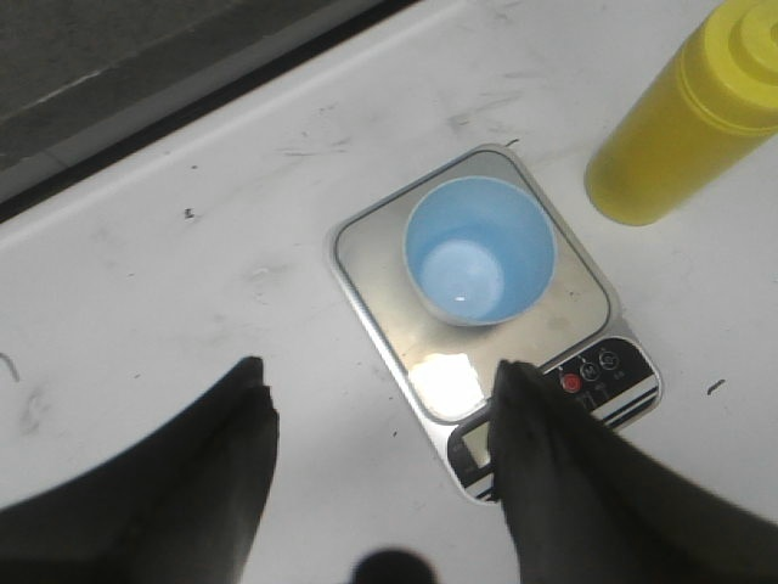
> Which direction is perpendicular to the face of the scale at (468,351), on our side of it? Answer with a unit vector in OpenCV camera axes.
(0.01, -0.18, -0.98)
